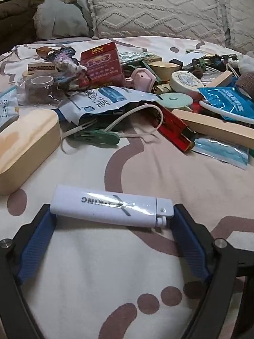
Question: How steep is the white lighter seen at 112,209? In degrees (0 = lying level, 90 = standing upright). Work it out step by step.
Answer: Ends: left 51,198; right 174,215
Axis, right to left (right, down, forward): [-0.99, -0.14, -0.07]
Up: [0.11, -0.65, -0.75]
Result: 2°

